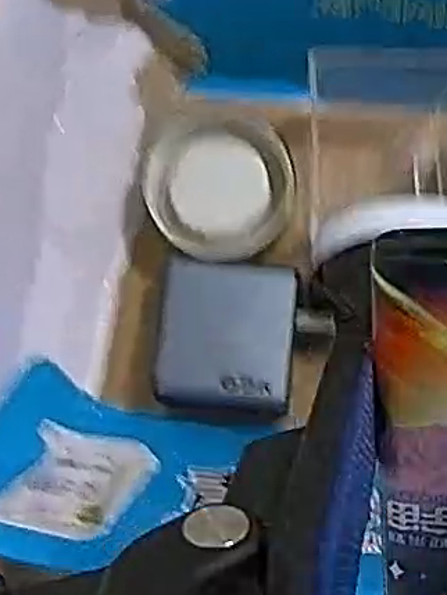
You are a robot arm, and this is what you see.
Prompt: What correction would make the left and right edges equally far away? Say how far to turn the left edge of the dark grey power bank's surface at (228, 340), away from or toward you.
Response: turn it toward me by 5 degrees

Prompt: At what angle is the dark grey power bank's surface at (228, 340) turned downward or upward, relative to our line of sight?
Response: up by 10 degrees

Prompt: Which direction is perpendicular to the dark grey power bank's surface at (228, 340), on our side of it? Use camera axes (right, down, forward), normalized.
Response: x=-0.09, y=-0.22, z=-0.97

